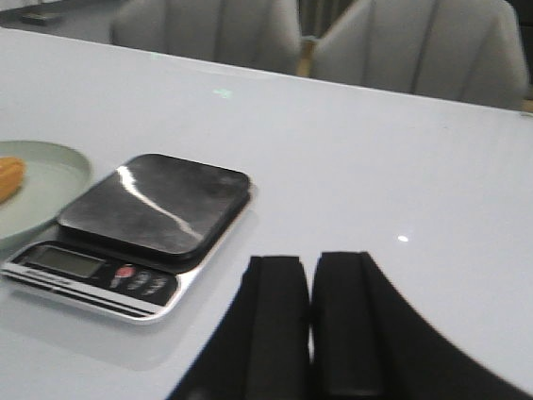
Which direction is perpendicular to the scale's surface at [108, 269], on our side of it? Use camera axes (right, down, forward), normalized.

(-0.03, -0.77, -0.64)

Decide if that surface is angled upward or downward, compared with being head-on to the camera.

up

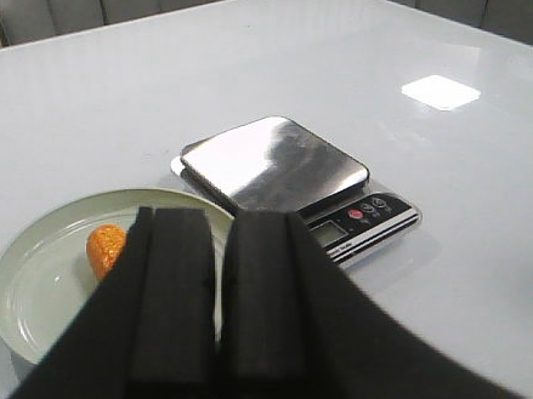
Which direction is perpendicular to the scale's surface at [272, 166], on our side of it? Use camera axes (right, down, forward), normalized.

(0.06, -0.80, -0.60)

